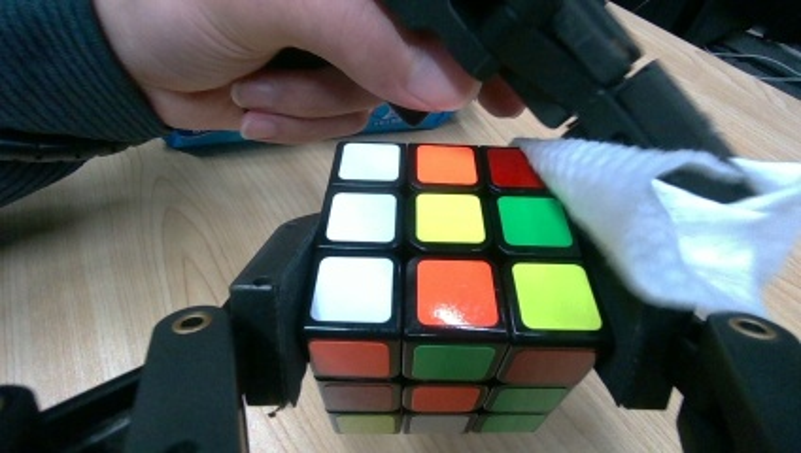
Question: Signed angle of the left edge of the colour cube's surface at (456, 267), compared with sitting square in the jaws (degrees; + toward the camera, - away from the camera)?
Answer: 0

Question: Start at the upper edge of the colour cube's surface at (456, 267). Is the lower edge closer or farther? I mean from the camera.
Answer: closer

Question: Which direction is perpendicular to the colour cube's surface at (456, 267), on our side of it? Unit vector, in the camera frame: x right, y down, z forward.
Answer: (0.01, -0.60, -0.80)

